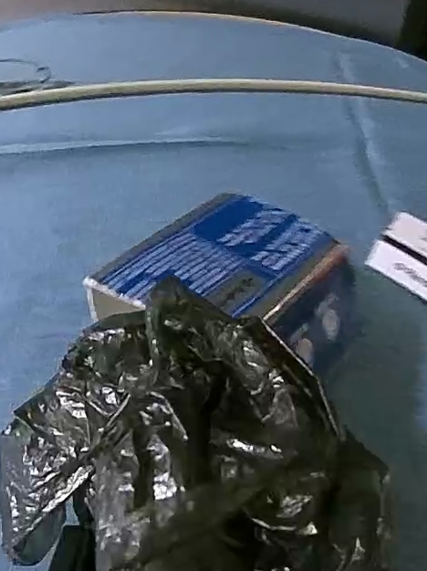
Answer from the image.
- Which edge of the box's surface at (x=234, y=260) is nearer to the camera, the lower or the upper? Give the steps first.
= Normal (right, down, forward): [0.11, -0.78, -0.62]
Result: Lower
